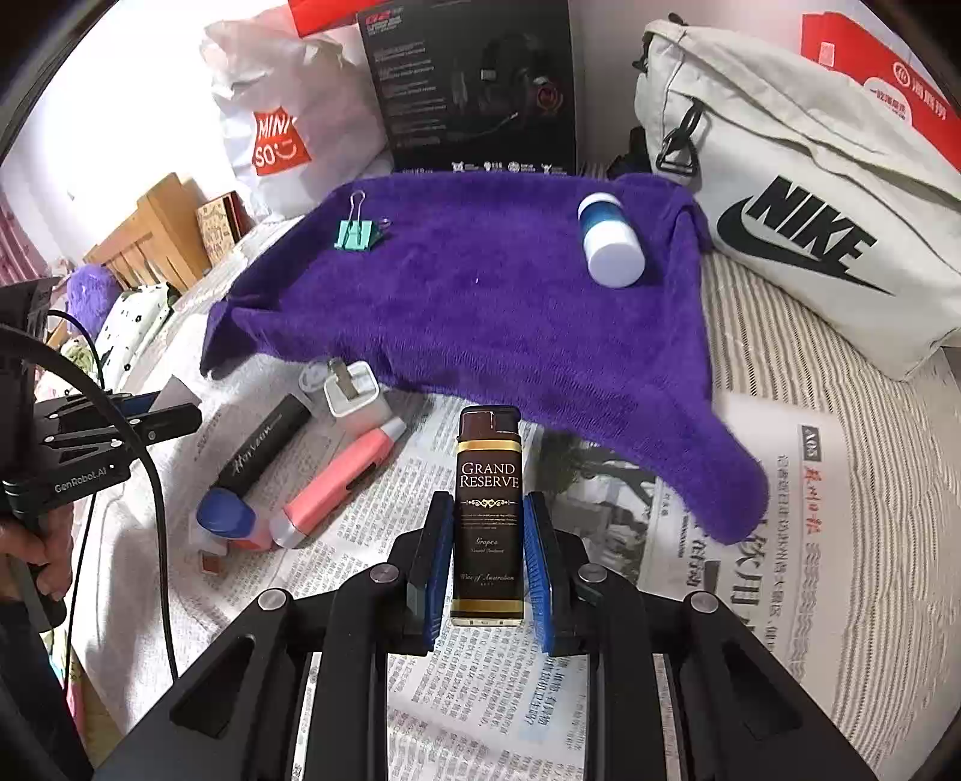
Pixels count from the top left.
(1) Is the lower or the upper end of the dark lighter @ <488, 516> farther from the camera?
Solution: The upper end.
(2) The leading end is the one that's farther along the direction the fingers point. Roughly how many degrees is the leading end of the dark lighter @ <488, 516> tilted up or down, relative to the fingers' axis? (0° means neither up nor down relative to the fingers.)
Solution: 43° up.
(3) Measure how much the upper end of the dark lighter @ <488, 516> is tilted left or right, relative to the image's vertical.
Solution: 1° left.
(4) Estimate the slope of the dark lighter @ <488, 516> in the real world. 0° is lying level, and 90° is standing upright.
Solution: 0°.
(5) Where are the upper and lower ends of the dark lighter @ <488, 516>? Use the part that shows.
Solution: <485, 405> and <491, 626>
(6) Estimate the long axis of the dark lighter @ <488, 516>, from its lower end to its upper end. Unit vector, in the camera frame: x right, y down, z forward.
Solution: [-0.01, -0.82, 0.58]
